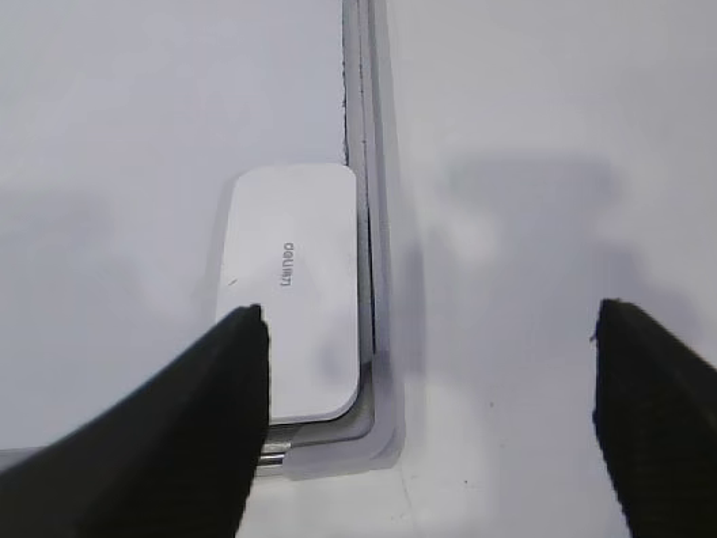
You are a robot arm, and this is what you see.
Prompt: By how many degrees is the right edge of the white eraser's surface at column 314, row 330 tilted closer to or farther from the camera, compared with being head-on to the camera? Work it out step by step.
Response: Normal (right, down, forward): x=-0.04, y=-0.42, z=-0.91
Result: 6 degrees closer to the camera

